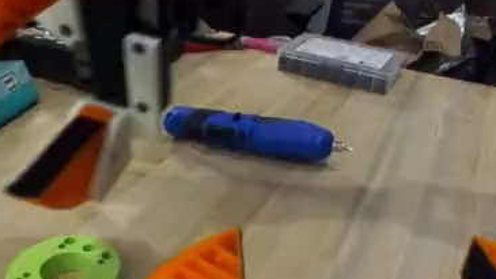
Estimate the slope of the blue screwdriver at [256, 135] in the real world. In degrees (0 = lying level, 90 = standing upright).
2 degrees
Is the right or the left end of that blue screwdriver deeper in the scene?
left
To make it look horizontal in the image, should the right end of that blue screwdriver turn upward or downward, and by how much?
turn it 10 degrees up
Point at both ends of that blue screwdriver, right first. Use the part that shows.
[349, 151] and [163, 119]
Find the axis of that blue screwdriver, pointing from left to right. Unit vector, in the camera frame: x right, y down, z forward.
(0.97, 0.17, -0.19)
